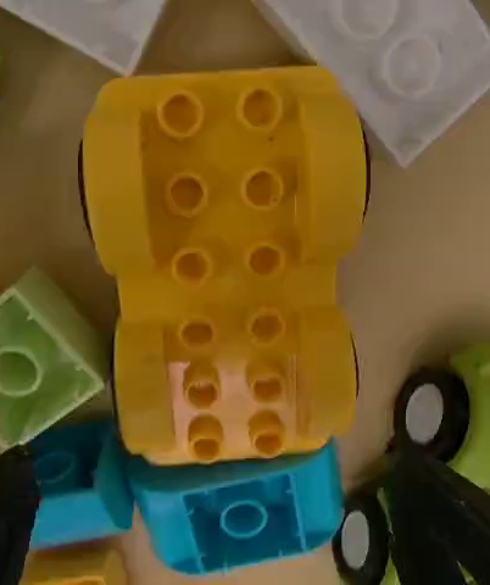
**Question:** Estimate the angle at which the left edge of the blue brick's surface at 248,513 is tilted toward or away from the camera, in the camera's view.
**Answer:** Toward by 9 degrees.

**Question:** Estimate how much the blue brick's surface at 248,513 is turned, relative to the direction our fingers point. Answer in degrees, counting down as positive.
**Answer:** -7

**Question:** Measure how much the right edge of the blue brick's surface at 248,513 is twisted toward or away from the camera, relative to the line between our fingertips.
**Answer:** Away by 3 degrees.

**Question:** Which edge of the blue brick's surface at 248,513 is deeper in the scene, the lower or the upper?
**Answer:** Lower.

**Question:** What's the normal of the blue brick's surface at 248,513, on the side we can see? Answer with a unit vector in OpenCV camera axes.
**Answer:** x=0.11, y=0.33, z=-0.94

